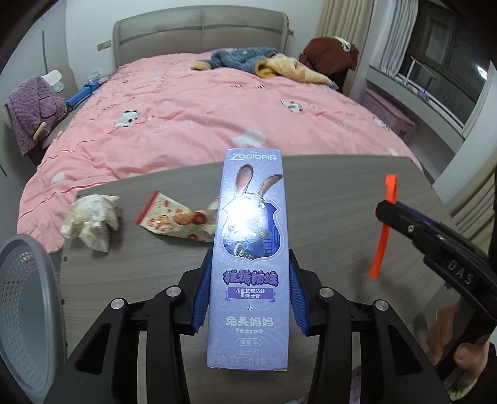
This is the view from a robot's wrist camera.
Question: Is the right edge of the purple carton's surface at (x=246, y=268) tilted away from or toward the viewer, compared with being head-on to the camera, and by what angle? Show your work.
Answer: Normal (right, down, forward): [0.00, -0.52, -0.85]
Result: 0°

